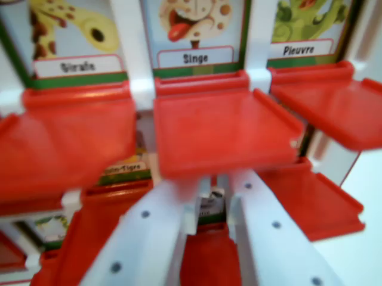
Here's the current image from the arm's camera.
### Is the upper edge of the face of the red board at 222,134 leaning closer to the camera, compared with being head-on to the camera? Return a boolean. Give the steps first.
Normal (right, down, forward): [-0.06, -0.78, -0.63]
Result: false

